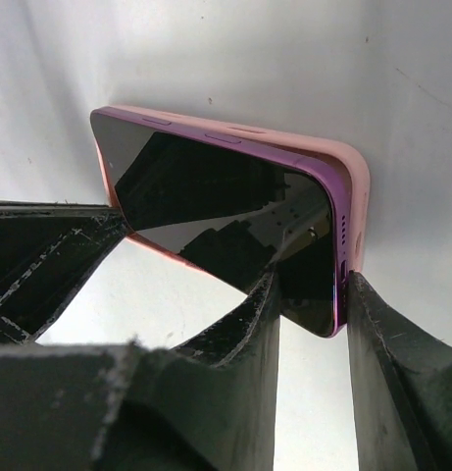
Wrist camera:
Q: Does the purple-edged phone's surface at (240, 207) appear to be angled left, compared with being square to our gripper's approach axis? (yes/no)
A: yes
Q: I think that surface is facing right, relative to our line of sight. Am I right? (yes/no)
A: no
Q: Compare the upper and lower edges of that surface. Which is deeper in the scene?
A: lower
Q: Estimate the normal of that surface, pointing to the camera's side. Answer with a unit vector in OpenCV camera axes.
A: [-0.73, 0.35, -0.59]
